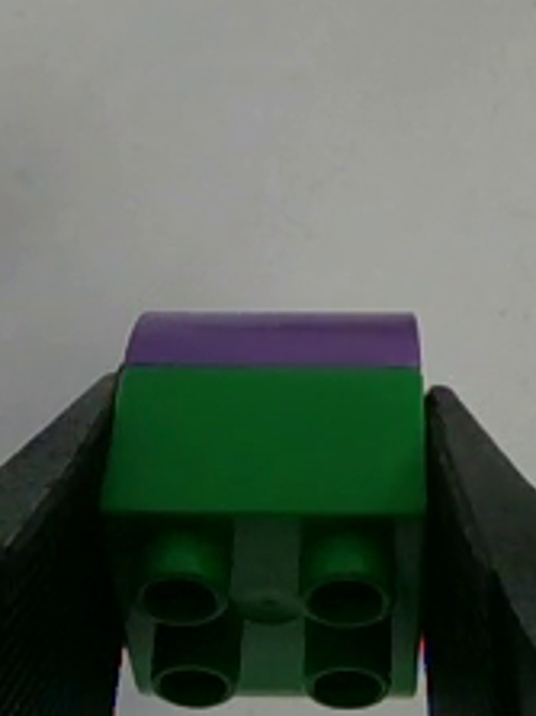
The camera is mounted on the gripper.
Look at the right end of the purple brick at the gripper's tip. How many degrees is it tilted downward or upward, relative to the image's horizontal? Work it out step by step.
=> Ends: right <418, 339>; left <126, 340>
Result: 0 degrees
